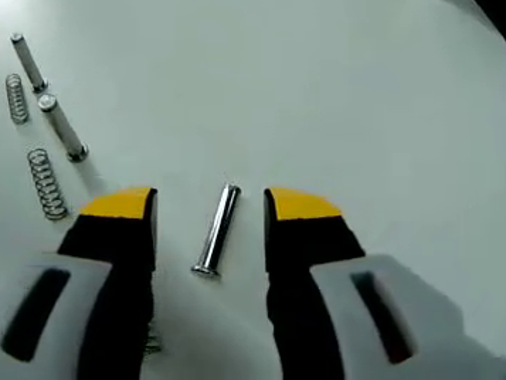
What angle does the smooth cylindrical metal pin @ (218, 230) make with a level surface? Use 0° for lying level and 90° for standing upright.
2 degrees
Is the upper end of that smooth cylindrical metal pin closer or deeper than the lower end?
Deeper
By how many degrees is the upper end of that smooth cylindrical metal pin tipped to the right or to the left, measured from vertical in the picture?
17 degrees to the right
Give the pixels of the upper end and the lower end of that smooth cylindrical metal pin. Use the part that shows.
(232, 184) and (204, 275)
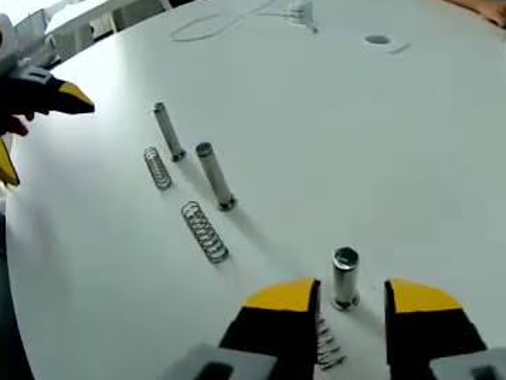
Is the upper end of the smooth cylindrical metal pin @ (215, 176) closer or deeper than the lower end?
Closer
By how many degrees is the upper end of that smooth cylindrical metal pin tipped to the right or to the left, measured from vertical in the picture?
24 degrees to the left
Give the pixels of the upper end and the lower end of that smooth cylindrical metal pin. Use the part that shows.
(201, 143) and (230, 209)
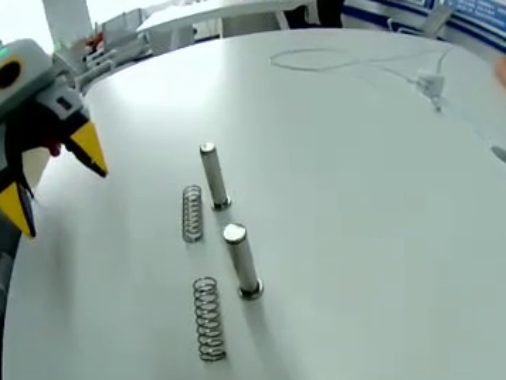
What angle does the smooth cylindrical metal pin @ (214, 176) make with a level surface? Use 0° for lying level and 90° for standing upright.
88 degrees
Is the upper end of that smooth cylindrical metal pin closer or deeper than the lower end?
Closer
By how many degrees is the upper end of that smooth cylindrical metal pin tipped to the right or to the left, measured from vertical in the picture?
15 degrees to the left
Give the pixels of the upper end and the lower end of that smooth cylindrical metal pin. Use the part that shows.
(205, 143) and (223, 209)
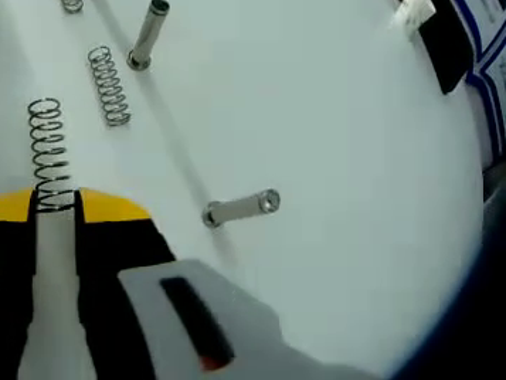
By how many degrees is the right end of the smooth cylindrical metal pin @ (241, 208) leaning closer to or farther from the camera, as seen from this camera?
57 degrees closer to the camera
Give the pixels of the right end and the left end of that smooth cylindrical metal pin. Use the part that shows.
(279, 199) and (203, 216)
